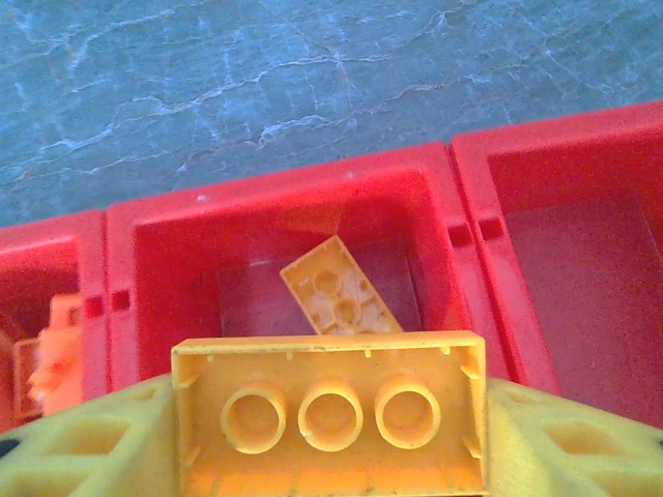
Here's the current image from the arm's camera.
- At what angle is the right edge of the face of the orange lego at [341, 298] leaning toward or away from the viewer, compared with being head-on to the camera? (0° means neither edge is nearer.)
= 2° toward the viewer
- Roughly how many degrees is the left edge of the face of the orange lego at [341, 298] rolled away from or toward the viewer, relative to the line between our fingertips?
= 2° away from the viewer
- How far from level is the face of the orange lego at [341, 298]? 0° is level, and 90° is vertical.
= 6°
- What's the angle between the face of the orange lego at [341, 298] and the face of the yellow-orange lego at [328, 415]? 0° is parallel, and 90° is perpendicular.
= 10°
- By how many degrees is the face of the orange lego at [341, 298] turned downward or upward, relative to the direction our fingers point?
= 36° upward
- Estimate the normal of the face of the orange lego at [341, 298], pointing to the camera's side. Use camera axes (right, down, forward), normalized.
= [-0.05, -0.16, -0.99]
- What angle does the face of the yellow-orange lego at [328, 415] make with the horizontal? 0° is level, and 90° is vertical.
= 16°
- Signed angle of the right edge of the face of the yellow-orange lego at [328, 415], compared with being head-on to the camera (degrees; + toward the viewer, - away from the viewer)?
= 1
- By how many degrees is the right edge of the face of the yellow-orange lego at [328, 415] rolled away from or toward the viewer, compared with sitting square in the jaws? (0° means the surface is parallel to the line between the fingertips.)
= 0°
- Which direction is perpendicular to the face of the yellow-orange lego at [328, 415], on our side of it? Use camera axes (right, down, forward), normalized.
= [-0.02, 0.01, -1.00]
